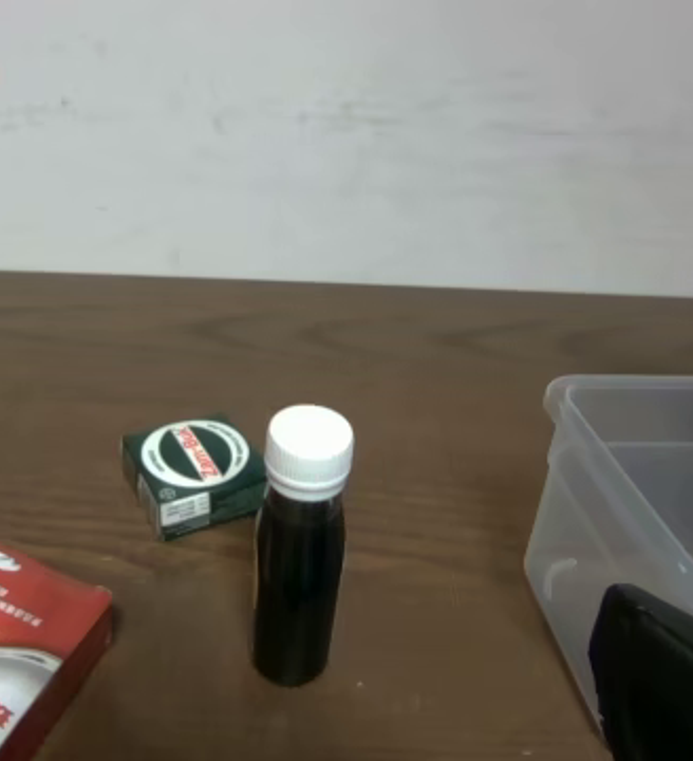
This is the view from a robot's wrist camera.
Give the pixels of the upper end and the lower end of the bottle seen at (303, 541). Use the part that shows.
(313, 406) and (292, 686)
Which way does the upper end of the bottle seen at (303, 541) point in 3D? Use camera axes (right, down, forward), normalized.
(0.09, -0.91, -0.40)
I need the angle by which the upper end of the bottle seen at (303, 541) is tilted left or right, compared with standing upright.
2° left
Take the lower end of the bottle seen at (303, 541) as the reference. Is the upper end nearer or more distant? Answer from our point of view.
Nearer
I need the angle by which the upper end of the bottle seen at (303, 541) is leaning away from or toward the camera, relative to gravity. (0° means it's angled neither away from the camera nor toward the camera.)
7° away from the camera
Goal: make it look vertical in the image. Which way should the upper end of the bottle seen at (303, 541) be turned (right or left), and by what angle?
Turn it 4° left
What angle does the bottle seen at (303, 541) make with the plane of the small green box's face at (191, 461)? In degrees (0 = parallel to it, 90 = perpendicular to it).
77°
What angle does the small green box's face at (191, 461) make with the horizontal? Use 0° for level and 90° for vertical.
6°
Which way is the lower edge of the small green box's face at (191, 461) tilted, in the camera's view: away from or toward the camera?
Toward the camera
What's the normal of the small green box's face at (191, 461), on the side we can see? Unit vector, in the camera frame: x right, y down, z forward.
(0.16, -0.80, -0.58)
